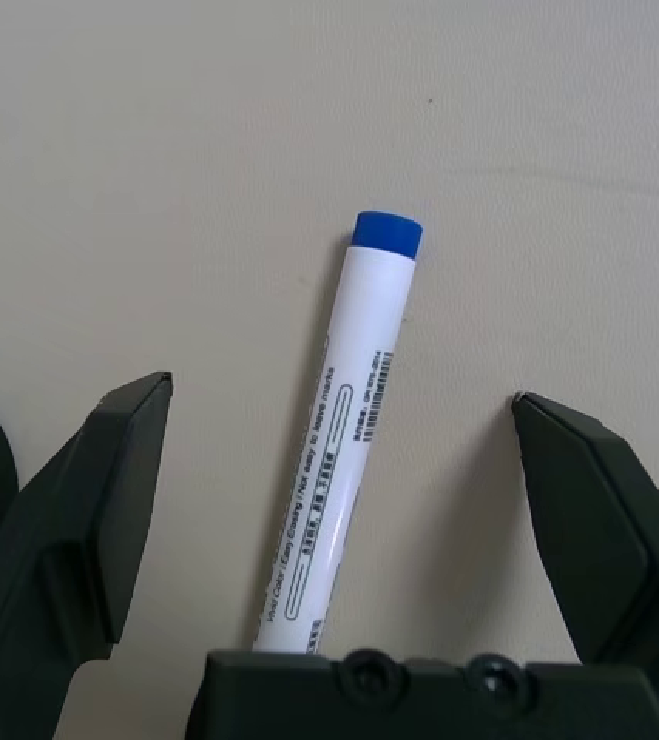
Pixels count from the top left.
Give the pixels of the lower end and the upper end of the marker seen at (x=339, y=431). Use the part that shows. (x=283, y=657) and (x=392, y=214)
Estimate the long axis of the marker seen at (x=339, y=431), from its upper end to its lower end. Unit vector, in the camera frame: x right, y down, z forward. (-0.23, 0.97, 0.06)
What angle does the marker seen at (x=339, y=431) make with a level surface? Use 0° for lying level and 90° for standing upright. 0 degrees.
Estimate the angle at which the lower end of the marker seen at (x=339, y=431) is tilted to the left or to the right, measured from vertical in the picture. To the left by 14 degrees.
